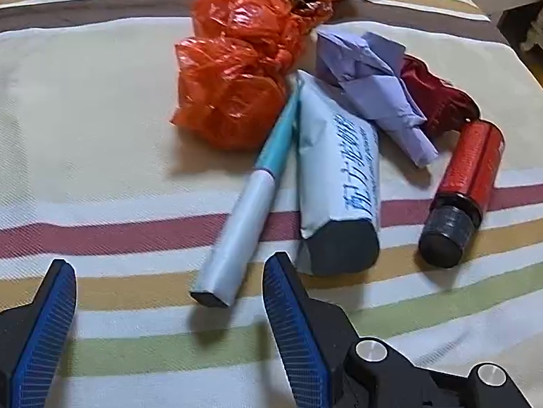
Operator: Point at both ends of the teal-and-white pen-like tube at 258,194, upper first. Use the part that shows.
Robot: 304,79 and 208,306
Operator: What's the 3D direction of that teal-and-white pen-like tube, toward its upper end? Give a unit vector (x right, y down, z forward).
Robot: [0.29, -0.73, 0.61]
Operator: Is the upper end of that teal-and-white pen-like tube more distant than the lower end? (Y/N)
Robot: Y
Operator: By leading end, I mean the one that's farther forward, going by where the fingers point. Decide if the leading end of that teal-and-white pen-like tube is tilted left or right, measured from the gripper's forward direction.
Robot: right
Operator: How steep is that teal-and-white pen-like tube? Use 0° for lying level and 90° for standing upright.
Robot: 3 deg
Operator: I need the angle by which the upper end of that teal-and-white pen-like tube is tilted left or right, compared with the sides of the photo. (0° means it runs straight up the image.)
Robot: right by 23 deg
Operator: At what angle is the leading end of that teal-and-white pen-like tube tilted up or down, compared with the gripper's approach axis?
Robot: up by 34 deg
